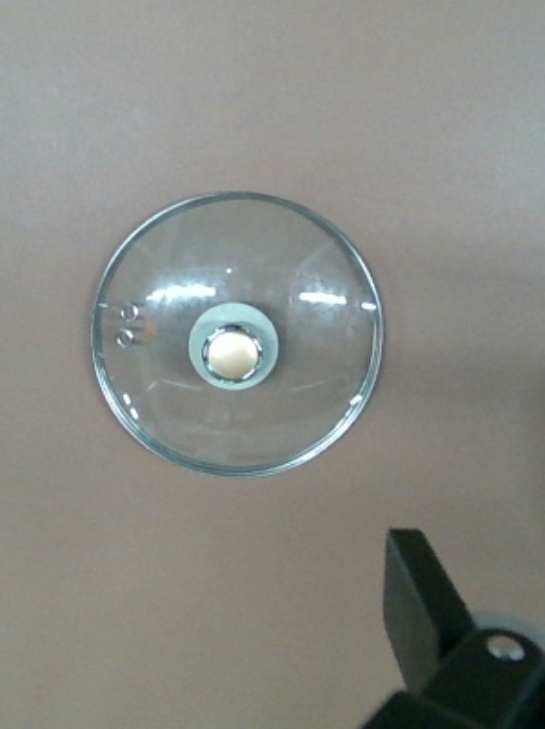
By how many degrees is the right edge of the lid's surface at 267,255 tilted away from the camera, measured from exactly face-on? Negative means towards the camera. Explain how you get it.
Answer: Normal (right, down, forward): (0.04, 0.24, -0.97)
Result: 2
